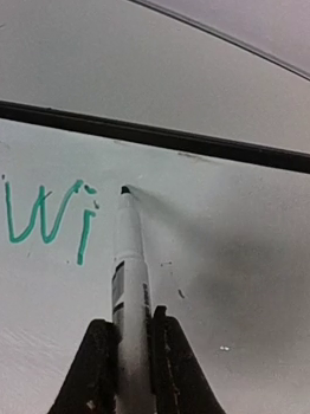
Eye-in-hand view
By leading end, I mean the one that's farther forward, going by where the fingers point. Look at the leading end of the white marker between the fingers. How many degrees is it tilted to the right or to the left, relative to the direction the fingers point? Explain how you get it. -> Ends: upper [130, 186]; lower [133, 413]
Axis, lower to upper (right, down, forward): x=-0.06, y=-0.58, z=0.81
Fingers: x=-0.05, y=-0.60, z=0.80
Result: 0°
